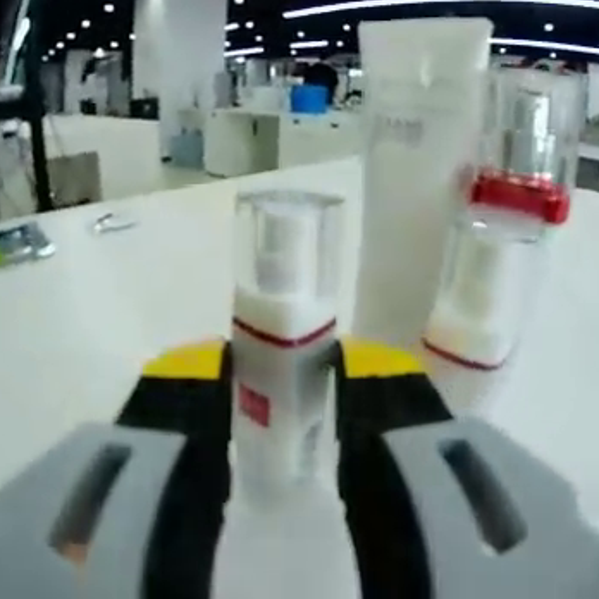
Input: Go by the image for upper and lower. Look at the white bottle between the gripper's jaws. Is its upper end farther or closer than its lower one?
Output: Closer.
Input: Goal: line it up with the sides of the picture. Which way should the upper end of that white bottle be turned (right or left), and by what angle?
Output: Turn it left by 4 deg.
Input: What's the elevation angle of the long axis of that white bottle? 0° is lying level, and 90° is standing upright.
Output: 80 deg.
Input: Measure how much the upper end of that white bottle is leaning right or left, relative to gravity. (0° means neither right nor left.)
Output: Right by 2 deg.
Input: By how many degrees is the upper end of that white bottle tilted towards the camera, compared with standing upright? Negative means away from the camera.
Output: -10
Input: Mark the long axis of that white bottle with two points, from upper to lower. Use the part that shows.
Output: (293, 191) and (273, 503)
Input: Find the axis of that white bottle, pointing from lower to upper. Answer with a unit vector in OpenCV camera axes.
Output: (0.06, -0.93, -0.37)
